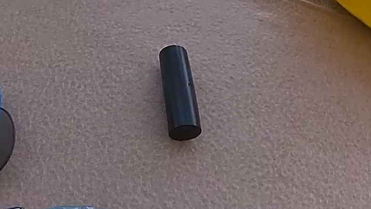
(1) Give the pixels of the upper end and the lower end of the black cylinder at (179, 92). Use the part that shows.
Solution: (172, 45) and (185, 140)
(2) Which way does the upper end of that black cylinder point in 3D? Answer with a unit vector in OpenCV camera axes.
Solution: x=-0.11, y=-0.85, z=0.51
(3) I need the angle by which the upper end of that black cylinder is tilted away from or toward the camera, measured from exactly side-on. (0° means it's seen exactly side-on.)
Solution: 34° away
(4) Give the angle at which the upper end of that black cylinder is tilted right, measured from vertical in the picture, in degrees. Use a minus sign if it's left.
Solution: -8
